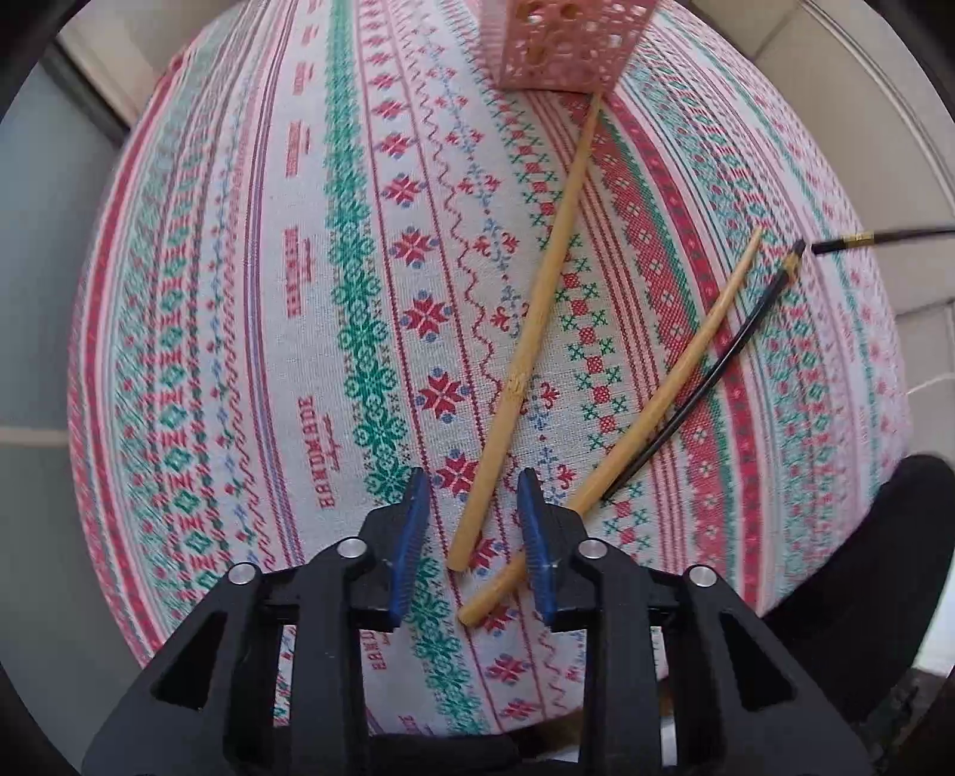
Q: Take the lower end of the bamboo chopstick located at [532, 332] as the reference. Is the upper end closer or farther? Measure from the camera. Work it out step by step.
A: Ends: upper [597, 93]; lower [454, 570]
Axis, lower to upper (right, down, forward): (0.31, -0.94, 0.15)
Result: farther
